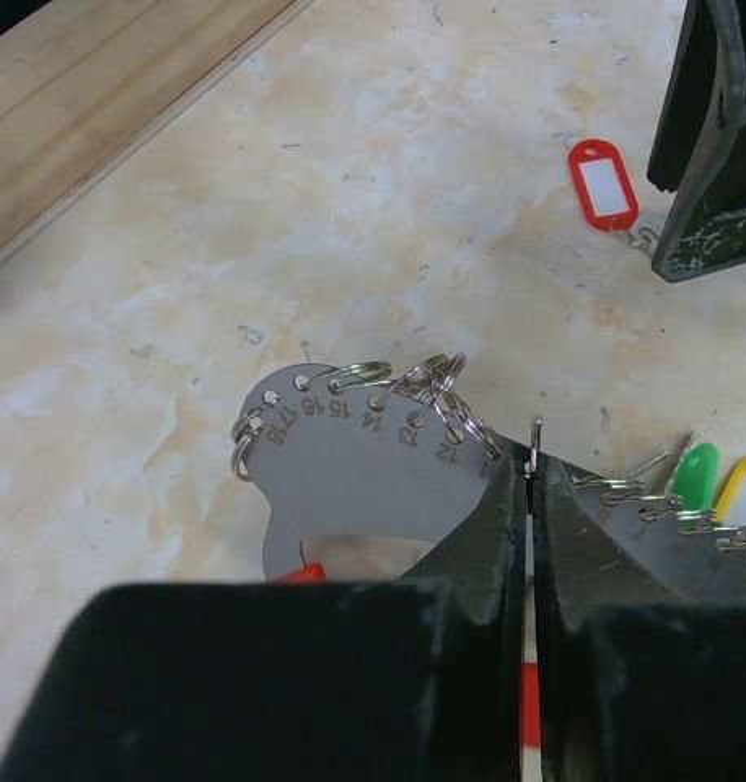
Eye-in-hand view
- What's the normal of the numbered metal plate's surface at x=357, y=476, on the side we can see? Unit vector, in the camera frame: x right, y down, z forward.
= (-0.36, 0.49, -0.80)
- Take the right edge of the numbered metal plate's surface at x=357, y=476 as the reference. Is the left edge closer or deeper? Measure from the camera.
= deeper
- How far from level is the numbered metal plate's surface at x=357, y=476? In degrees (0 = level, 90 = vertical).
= 55 degrees
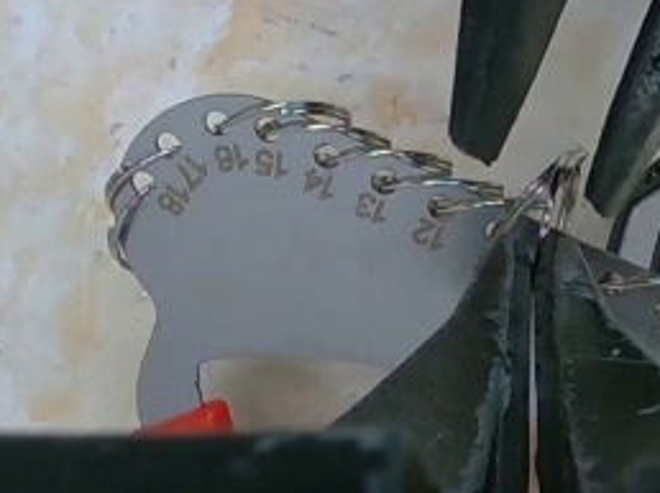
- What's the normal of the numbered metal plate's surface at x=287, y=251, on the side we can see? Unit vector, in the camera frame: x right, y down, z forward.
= (-0.31, 0.22, -0.92)
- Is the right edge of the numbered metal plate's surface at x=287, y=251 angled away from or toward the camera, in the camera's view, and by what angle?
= toward the camera by 21 degrees
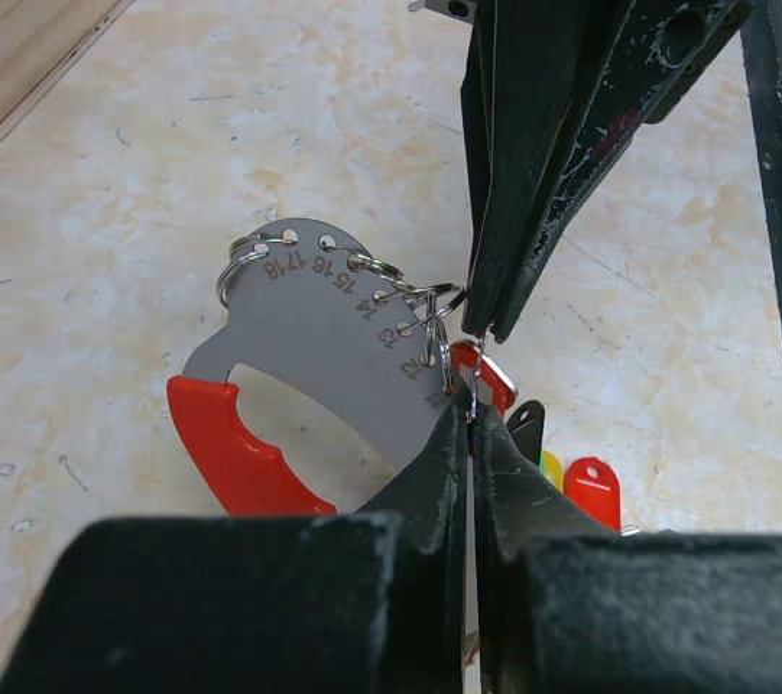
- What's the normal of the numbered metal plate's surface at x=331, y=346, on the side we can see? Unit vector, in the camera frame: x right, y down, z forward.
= (-0.23, 0.38, -0.90)
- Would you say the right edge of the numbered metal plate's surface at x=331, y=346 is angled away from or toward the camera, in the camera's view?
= toward the camera
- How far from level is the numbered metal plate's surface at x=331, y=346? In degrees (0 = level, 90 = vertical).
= 55 degrees
